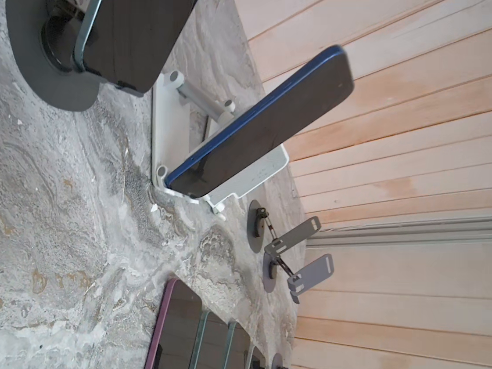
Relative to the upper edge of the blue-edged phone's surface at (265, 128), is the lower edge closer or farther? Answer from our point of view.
farther
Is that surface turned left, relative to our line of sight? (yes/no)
no
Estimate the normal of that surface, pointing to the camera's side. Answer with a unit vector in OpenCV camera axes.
[0.43, 0.83, -0.36]
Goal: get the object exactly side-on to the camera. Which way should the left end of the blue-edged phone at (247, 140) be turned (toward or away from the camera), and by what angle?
turn it 8° toward the camera
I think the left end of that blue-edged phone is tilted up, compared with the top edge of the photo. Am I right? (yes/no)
no
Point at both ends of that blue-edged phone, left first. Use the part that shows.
(173, 195) and (351, 63)
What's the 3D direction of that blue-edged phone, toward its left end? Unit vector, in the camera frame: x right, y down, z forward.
[-0.84, 0.51, 0.19]
